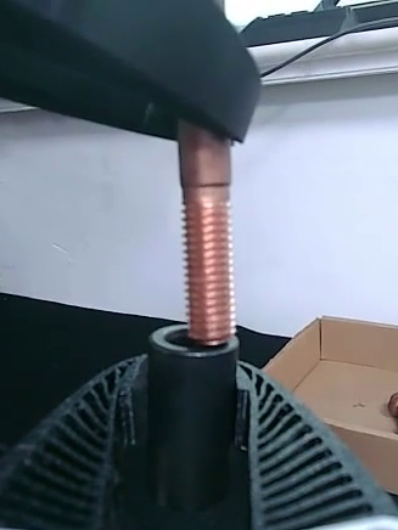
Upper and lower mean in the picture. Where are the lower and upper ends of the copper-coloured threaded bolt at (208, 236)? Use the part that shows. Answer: (210, 344) and (206, 122)
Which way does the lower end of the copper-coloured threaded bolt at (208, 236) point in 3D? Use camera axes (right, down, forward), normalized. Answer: x=0.02, y=0.96, z=0.27
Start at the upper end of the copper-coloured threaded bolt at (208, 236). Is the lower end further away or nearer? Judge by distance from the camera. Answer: further away
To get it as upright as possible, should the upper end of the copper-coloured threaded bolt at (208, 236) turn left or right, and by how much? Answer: turn it 5 degrees left
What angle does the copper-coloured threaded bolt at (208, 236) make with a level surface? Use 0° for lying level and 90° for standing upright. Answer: 85 degrees
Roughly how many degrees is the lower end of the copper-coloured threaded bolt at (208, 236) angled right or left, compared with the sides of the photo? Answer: 1 degree right
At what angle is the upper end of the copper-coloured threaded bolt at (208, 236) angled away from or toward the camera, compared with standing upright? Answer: 1 degree away
